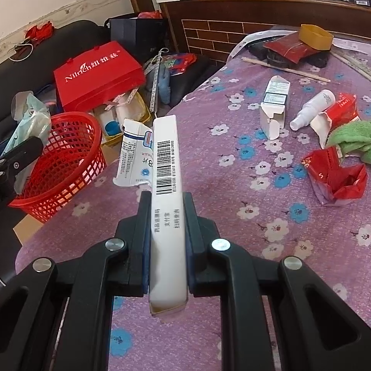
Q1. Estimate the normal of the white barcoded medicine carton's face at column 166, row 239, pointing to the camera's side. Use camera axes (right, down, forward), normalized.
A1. [0.05, -0.57, -0.82]

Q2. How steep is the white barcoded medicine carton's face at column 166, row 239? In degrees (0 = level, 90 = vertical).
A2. 13 deg.

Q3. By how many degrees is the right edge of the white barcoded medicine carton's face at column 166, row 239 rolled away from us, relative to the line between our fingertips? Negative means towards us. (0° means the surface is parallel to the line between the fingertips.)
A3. -1

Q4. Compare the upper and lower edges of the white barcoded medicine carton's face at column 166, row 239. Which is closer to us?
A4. The lower edge.

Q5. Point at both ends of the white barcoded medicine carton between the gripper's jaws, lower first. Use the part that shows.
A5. column 170, row 315 and column 164, row 115

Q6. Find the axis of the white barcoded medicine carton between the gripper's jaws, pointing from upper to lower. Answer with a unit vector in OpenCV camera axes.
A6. [0.08, 0.82, -0.56]

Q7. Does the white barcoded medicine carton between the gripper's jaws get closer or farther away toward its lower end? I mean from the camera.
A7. Closer.

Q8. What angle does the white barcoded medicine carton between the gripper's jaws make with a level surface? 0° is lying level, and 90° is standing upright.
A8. 5 deg.

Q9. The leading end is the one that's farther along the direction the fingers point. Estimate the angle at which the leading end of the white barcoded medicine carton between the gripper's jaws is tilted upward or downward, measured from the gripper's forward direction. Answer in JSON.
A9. {"direction": "up", "degrees": 29}

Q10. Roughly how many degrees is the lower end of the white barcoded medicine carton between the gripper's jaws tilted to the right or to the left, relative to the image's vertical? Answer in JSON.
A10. {"direction": "right", "degrees": 2}

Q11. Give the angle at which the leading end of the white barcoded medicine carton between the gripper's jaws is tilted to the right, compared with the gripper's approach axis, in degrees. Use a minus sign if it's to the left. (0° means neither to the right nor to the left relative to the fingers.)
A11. -1

